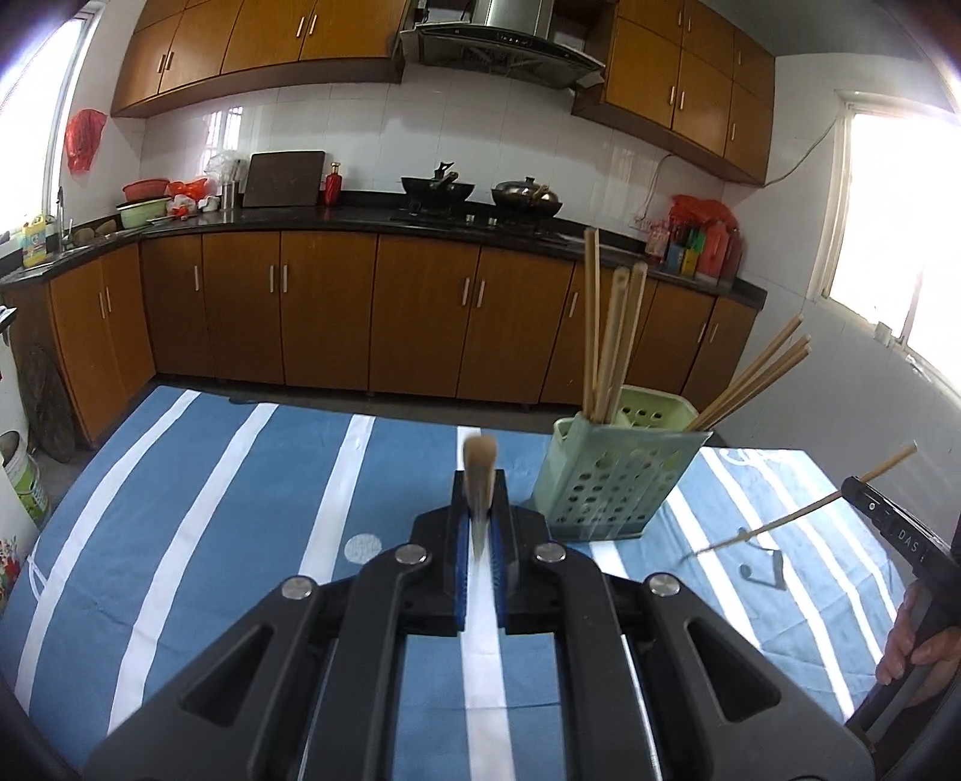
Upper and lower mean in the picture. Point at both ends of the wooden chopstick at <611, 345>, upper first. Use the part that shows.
<623, 267> and <594, 422>

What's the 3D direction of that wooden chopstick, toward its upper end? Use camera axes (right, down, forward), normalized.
x=-0.10, y=-0.66, z=-0.74

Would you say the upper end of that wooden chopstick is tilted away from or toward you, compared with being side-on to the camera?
toward

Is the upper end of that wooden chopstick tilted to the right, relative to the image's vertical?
yes

